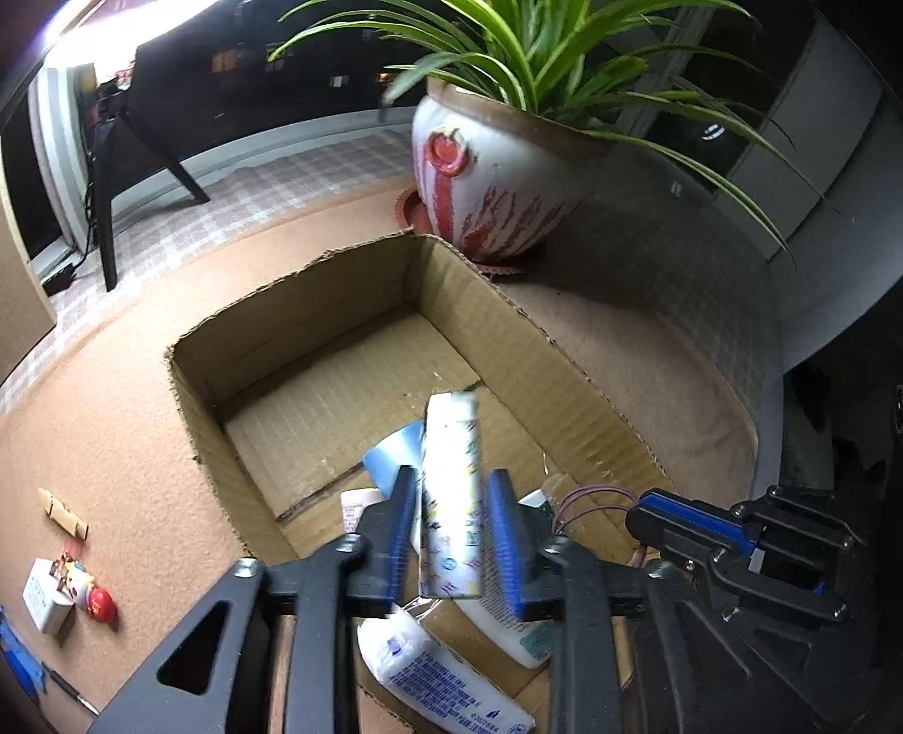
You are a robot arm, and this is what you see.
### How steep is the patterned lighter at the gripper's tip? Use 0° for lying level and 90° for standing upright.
3°.

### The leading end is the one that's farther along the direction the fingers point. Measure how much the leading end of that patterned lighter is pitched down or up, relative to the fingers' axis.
48° up.

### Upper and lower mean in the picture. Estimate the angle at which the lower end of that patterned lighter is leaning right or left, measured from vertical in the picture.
1° right.

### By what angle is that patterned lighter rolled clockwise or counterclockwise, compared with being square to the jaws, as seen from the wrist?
1° counterclockwise.

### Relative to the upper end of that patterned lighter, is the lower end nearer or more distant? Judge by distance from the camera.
Nearer.

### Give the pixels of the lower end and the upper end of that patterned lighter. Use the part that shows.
(453, 599) and (451, 392)

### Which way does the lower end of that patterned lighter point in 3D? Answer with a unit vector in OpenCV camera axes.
(0.01, 0.87, -0.49)

